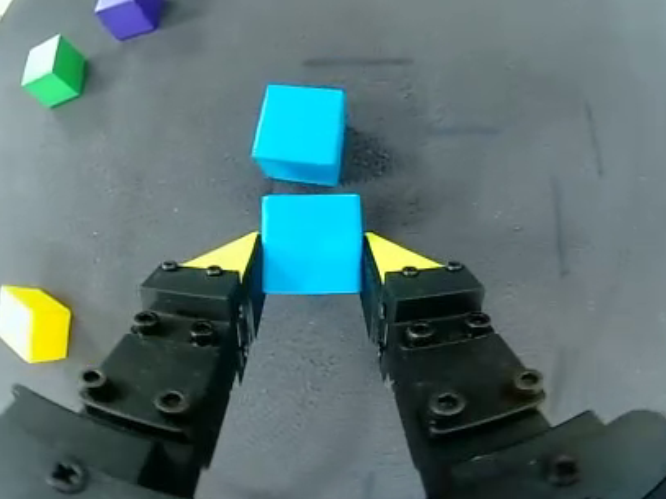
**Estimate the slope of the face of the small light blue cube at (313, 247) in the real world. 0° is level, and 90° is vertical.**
8°

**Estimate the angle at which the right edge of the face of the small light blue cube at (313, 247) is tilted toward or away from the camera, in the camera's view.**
away by 1°

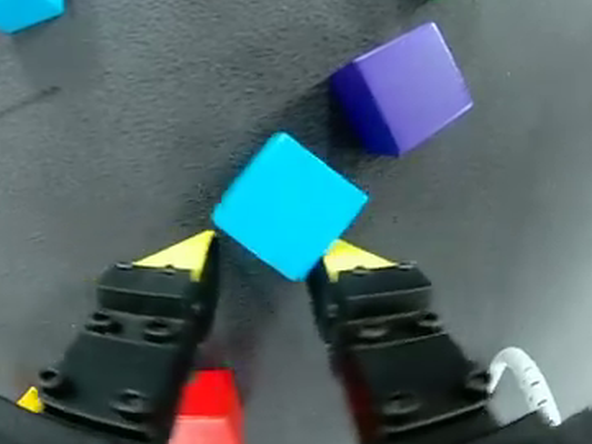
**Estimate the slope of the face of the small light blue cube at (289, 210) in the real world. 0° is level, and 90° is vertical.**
6°

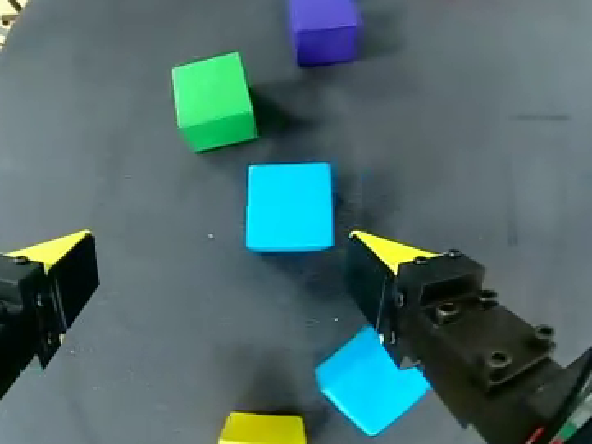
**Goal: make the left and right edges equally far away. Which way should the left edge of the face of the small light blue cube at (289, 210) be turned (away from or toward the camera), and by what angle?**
0°

